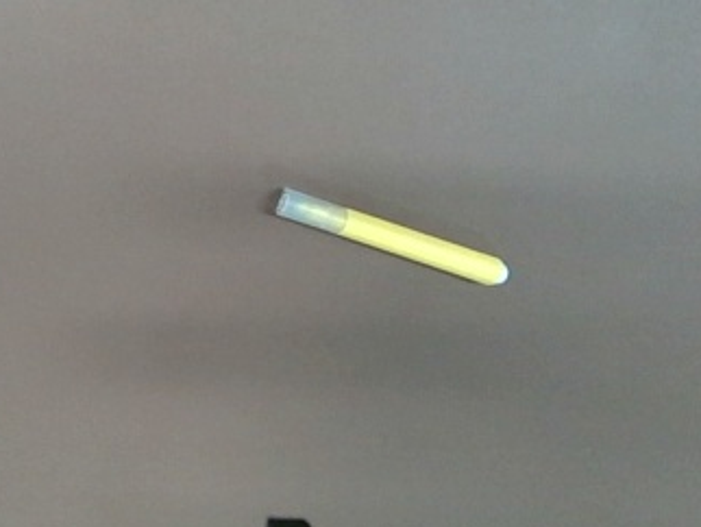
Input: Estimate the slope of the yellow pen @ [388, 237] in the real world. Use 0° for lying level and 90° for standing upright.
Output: 1°.
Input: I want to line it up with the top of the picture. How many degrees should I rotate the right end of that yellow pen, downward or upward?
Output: Turn it upward by 19°.
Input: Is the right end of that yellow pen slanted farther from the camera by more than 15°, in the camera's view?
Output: Yes.
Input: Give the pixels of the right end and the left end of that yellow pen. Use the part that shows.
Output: [507, 277] and [278, 200]
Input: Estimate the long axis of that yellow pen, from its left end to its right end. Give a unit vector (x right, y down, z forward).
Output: x=0.88, y=0.30, z=0.37
